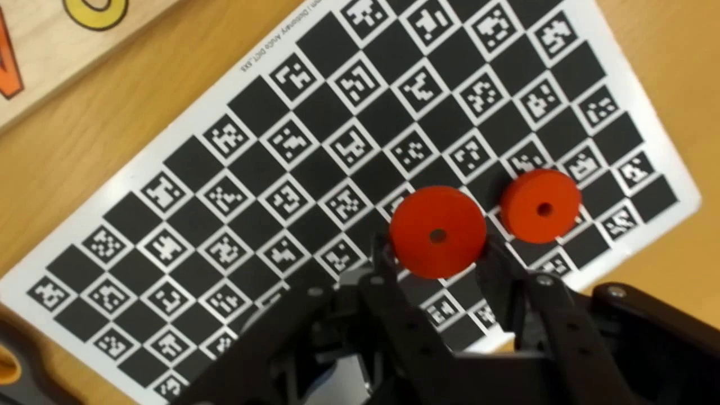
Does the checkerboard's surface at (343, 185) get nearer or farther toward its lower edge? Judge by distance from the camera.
farther
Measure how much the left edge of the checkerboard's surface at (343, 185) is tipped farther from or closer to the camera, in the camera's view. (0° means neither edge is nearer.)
closer to the camera by 2°
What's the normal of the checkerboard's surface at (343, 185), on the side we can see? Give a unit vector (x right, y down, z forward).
(0.07, 0.31, -0.95)
